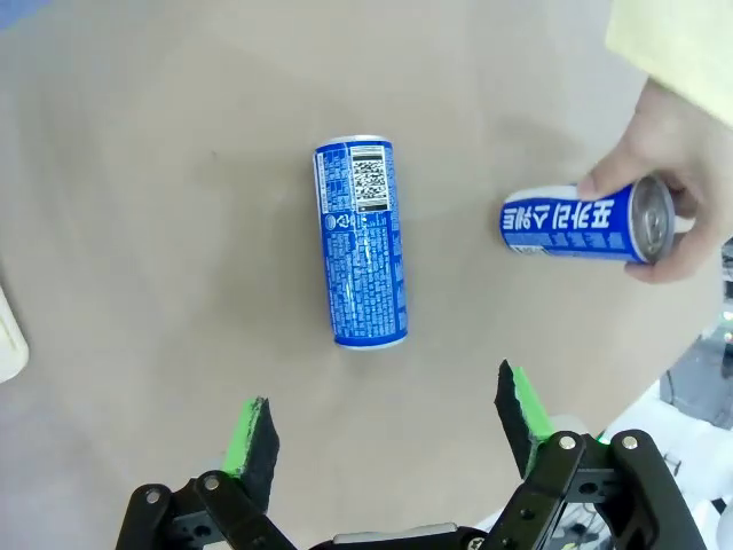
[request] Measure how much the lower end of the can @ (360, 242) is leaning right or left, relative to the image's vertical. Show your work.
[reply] Ends: lower (374, 348); upper (345, 136)
Result: right by 8°
